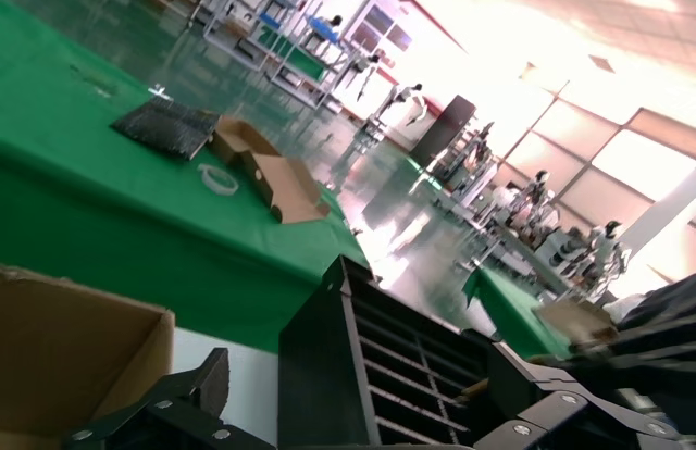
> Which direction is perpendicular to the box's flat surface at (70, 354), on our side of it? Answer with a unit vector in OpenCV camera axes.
(0.28, 0.57, -0.77)
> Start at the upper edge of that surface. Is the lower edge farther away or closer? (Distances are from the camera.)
Farther away.
